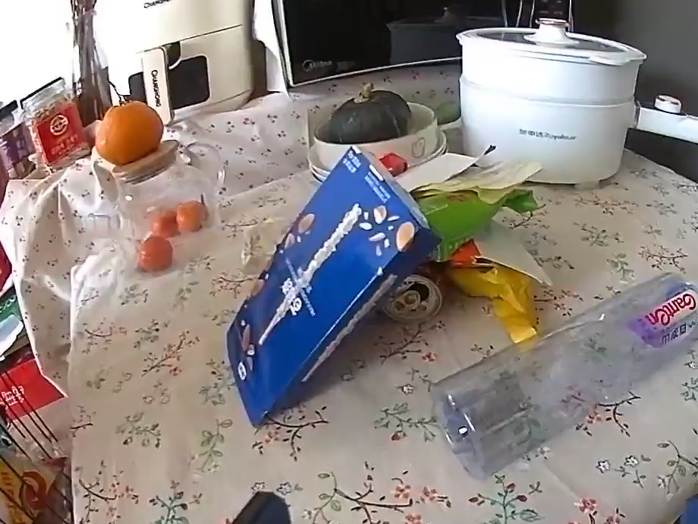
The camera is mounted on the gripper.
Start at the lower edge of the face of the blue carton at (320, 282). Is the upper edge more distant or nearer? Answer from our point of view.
more distant
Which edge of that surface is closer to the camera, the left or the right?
the right edge
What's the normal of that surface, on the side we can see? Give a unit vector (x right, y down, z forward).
[-0.70, -0.23, -0.68]
